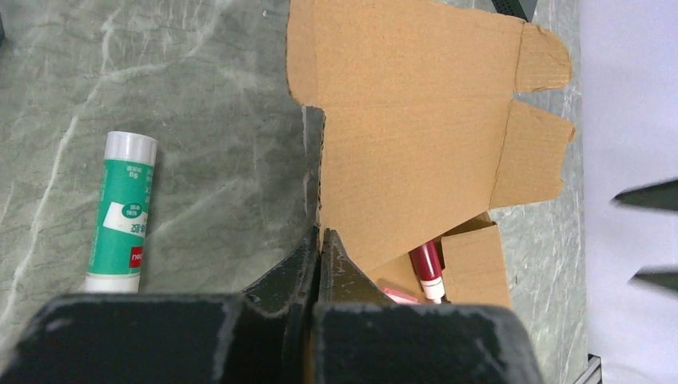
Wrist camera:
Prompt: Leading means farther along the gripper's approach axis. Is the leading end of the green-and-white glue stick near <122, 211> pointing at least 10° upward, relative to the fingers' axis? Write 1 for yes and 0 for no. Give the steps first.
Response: Ends: upper <132, 133>; lower <112, 293>
Axis, lower to upper (right, down, forward): x=0.07, y=-0.99, z=0.10
Fingers: x=0.01, y=-0.77, z=0.64
Result: 1

